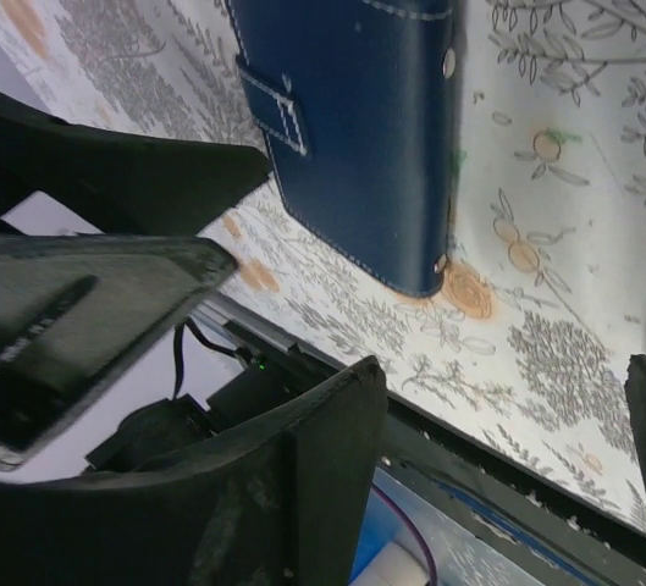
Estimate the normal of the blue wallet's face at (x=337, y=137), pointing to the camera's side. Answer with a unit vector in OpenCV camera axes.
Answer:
x=-0.72, y=0.60, z=-0.36
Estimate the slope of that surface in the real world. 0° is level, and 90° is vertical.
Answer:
4°
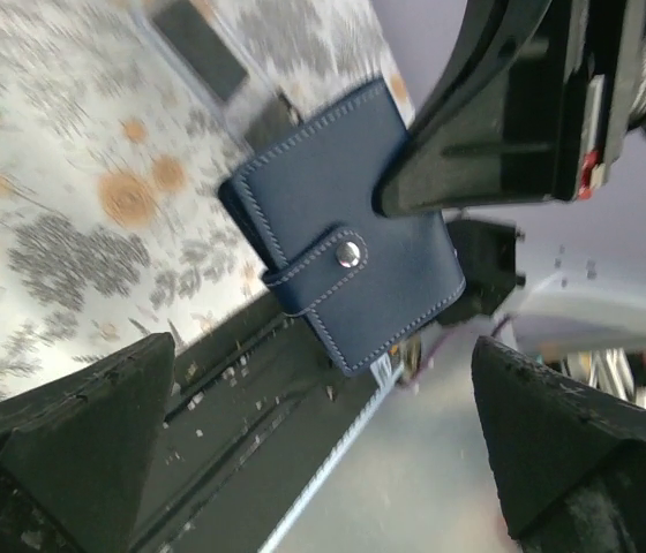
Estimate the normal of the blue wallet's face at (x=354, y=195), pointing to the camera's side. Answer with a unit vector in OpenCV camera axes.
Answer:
x=0.42, y=0.26, z=-0.87
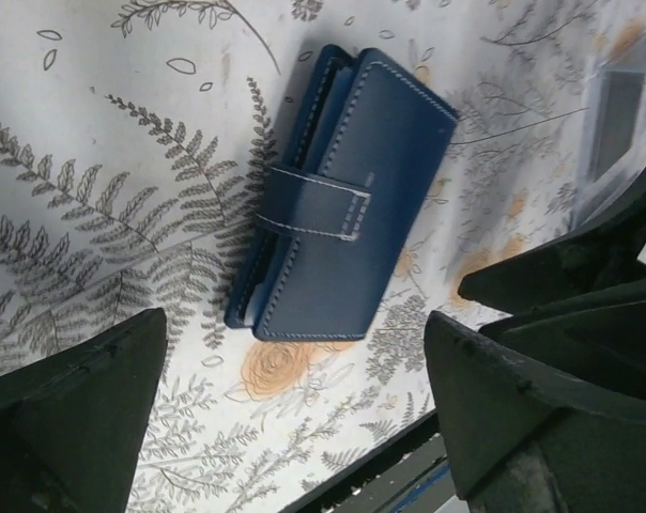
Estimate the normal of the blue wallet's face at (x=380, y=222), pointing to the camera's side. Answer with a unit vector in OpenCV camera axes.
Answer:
x=0.65, y=0.38, z=-0.66
